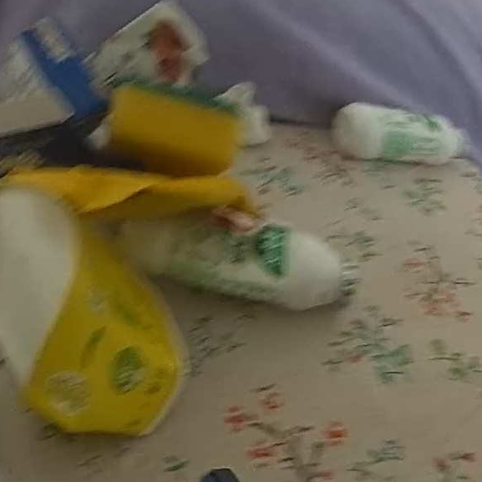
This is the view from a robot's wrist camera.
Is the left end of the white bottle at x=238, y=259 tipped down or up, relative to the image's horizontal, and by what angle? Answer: 11 deg up.
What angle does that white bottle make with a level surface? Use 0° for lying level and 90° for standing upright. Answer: 1 deg.
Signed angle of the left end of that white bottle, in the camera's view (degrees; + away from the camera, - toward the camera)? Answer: -4
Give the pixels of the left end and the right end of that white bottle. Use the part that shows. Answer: x=119, y=239 and x=355, y=284
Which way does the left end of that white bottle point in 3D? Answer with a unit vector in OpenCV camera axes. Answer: x=-0.98, y=-0.16, z=-0.06
